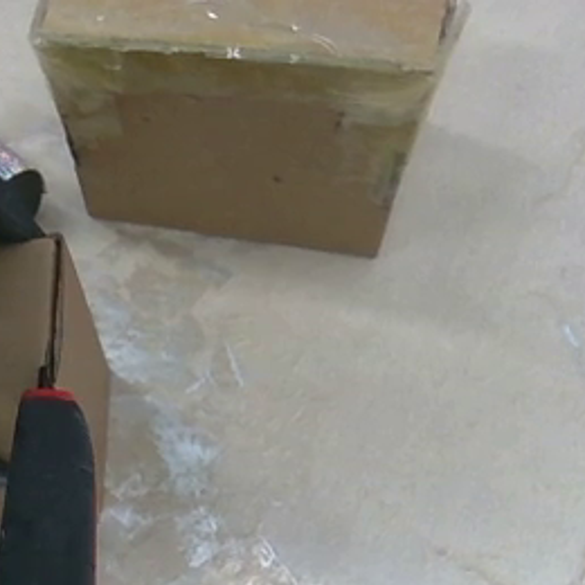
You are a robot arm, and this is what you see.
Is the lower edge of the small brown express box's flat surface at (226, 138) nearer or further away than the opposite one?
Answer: Further away.
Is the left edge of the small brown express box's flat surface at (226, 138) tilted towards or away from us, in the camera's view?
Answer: Away.
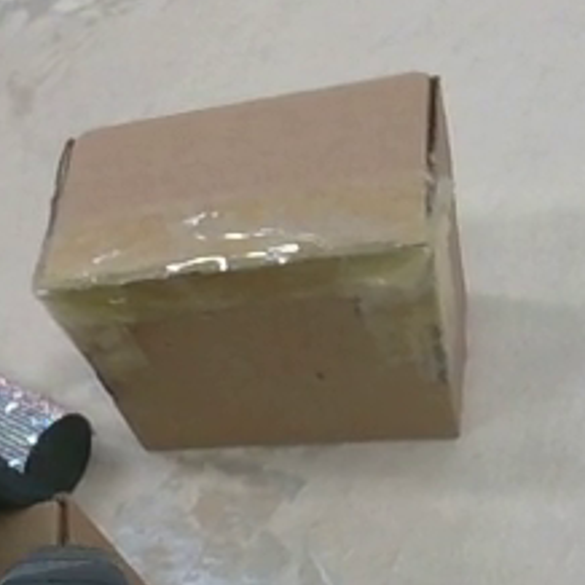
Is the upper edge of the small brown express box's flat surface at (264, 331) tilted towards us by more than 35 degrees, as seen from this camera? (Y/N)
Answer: Y
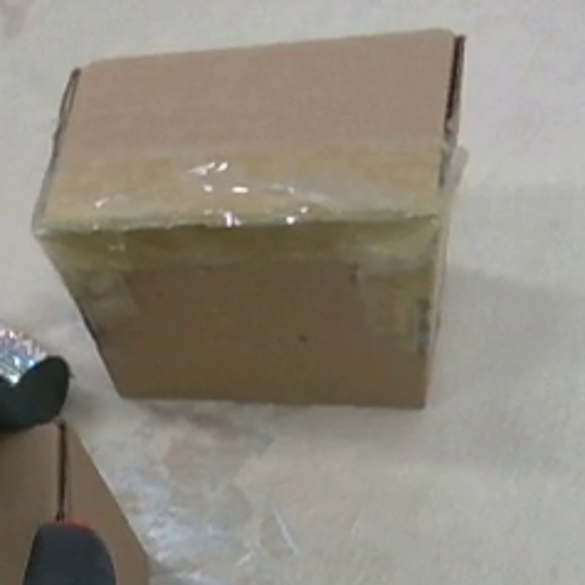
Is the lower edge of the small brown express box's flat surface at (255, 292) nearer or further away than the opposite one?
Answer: Further away.
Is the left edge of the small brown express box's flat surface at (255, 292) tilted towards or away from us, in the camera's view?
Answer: Away.
